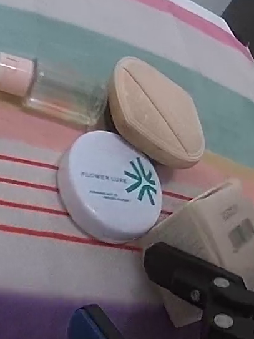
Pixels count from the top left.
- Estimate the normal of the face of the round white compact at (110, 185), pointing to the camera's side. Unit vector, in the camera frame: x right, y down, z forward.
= x=0.54, y=-0.49, z=-0.69
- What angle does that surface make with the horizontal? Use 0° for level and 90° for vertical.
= 1°
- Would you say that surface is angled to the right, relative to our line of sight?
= Yes
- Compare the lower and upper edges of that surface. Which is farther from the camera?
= Upper
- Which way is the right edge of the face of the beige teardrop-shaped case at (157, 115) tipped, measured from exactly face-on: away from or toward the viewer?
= Away
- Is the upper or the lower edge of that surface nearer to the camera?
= Lower
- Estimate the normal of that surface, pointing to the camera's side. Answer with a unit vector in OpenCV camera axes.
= x=0.54, y=-0.46, z=-0.70
